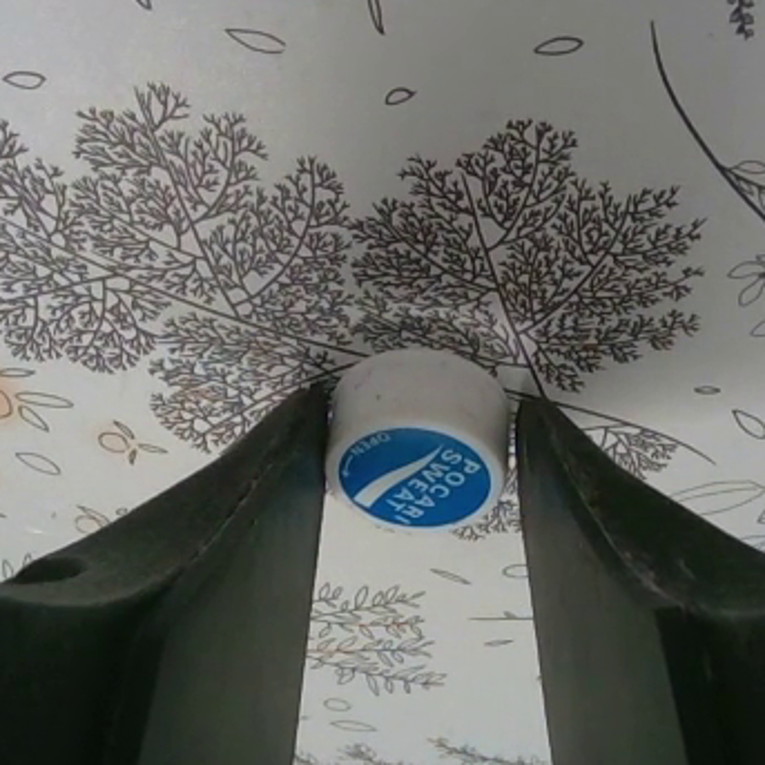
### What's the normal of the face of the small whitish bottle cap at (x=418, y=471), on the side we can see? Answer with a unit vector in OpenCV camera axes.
(-0.10, 0.71, -0.70)

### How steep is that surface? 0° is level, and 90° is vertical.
2°

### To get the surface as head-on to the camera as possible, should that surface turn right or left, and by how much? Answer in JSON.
{"turn": "right", "degrees": 6}

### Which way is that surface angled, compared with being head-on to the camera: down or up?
down

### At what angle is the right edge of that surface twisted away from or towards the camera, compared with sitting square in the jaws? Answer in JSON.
{"direction": "towards", "degrees": 3}

